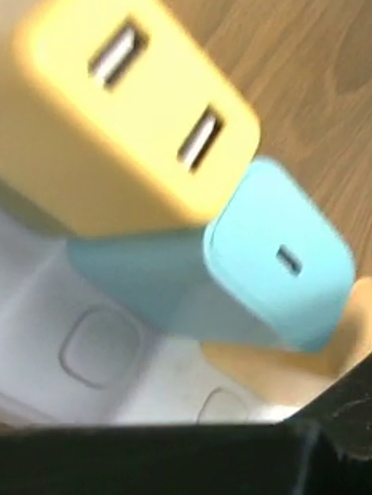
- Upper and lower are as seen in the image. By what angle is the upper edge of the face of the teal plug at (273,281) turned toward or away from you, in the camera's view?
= toward by 6 degrees
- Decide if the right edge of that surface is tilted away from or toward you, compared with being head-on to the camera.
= away
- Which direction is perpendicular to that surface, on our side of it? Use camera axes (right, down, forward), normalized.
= x=0.61, y=0.04, z=-0.79
